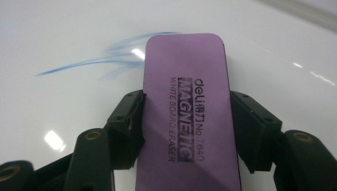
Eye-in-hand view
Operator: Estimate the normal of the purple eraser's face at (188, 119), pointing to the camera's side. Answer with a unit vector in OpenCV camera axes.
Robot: (-0.08, -0.30, -0.95)
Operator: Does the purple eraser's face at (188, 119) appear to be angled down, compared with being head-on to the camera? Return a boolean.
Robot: false
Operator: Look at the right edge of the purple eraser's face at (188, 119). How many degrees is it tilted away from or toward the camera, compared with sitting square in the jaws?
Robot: toward the camera by 5°
